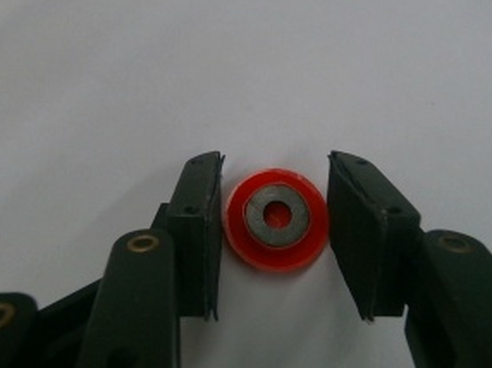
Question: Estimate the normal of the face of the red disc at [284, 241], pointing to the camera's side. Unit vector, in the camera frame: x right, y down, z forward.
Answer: x=0.08, y=-0.15, z=-0.98

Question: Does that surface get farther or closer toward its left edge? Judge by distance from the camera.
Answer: closer

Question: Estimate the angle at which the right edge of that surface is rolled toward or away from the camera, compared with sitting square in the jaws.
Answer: 3° away

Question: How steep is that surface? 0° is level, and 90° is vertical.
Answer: 10°

